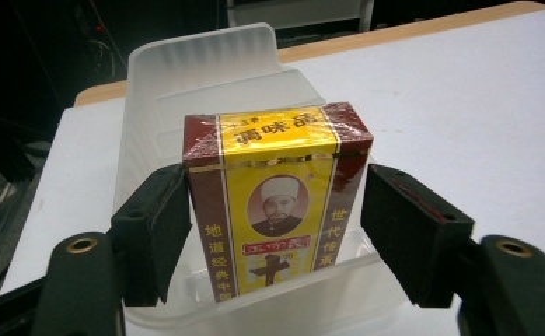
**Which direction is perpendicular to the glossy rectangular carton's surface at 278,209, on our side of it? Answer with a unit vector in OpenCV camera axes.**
x=0.17, y=0.57, z=-0.80

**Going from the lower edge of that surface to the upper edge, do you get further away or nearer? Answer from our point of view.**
Nearer.

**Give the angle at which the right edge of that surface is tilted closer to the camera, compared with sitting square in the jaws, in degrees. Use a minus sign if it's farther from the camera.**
-6

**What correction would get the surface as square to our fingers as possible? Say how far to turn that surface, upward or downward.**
Turn it upward by 18 deg.

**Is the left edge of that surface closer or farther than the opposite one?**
Closer.

